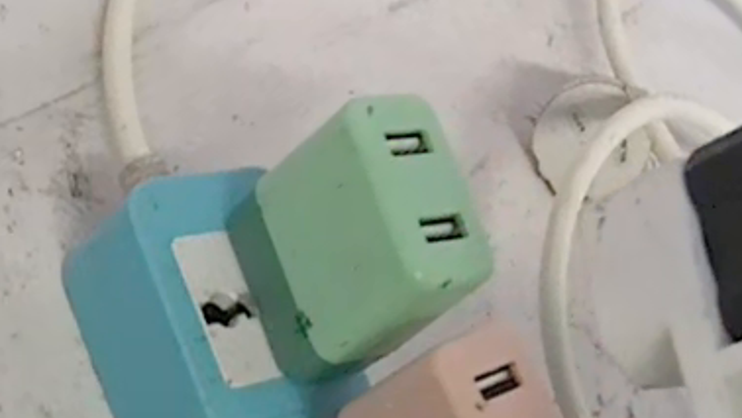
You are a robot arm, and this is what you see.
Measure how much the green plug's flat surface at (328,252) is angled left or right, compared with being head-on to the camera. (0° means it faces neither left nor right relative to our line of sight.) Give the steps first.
Normal (right, down, forward): (-0.64, 0.09, -0.76)
Result: 42 degrees left.

